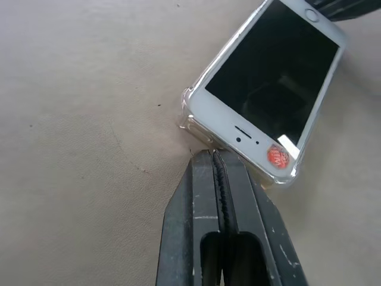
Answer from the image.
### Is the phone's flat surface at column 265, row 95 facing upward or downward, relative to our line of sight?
Up

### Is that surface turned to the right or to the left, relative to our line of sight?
Right

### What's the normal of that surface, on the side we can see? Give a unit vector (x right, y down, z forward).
(0.26, -0.28, -0.92)

